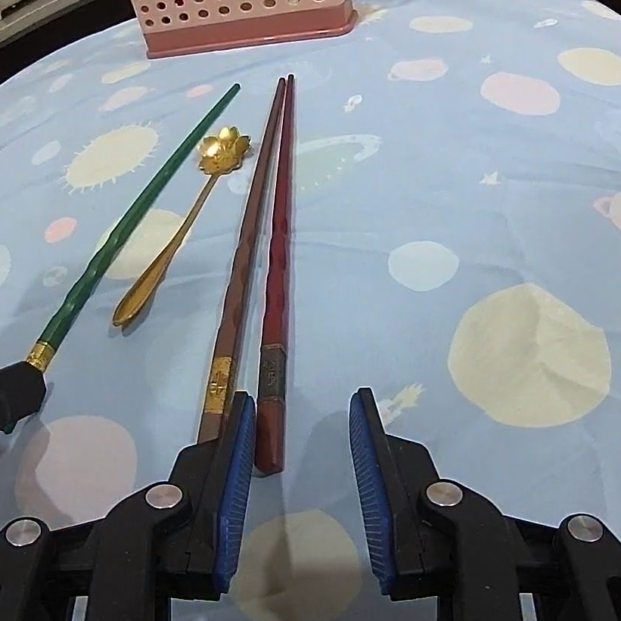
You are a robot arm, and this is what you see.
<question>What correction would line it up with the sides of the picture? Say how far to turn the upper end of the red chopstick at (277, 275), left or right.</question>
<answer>Turn it left by 3°.</answer>
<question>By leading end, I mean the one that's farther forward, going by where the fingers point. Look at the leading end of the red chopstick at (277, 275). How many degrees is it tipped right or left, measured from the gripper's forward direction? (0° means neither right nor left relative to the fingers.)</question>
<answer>Right by 1°.</answer>
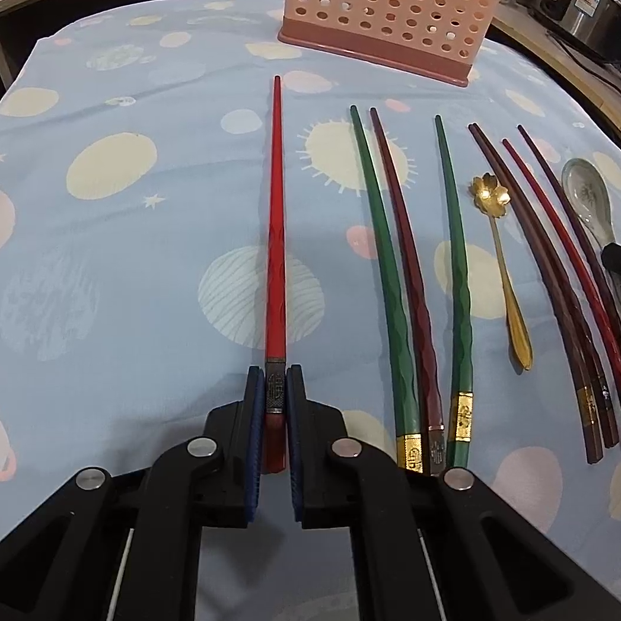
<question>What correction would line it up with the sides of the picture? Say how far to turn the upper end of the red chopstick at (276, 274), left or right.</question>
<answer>0°.</answer>
